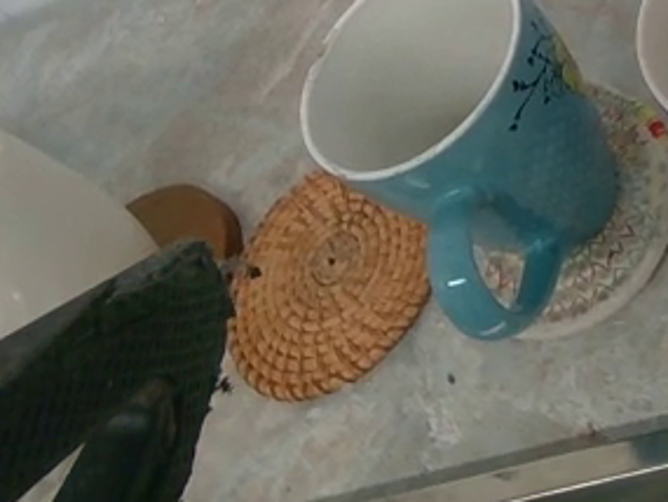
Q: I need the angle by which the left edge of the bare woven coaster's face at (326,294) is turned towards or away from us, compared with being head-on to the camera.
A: away by 41°
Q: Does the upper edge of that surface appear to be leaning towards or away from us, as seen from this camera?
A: away
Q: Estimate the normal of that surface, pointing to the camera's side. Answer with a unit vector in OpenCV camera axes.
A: x=-0.61, y=-0.39, z=-0.69
